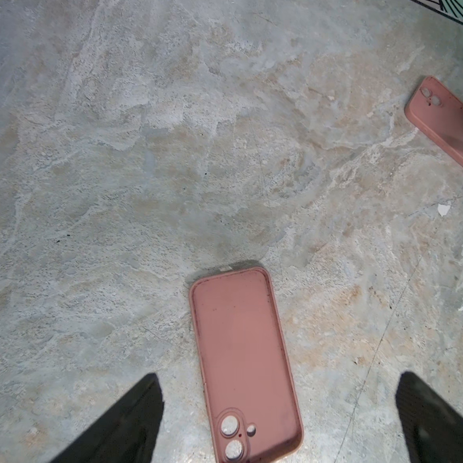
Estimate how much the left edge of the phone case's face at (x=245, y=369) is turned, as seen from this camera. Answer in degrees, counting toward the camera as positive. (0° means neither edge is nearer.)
8
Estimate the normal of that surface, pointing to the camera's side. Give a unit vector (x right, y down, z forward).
(0.07, -0.23, -0.97)
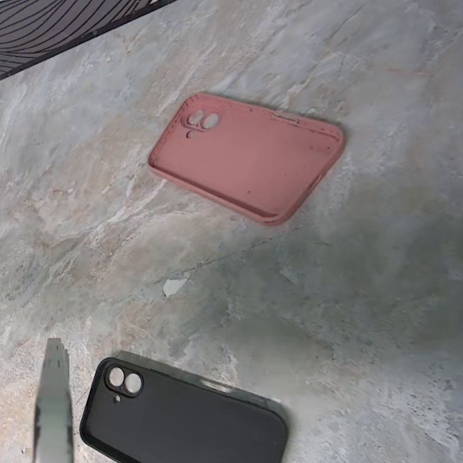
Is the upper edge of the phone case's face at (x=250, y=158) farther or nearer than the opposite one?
Farther.
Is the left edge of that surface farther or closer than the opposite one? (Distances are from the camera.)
Farther.
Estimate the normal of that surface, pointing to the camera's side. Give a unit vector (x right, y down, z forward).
(-0.31, -0.46, -0.83)
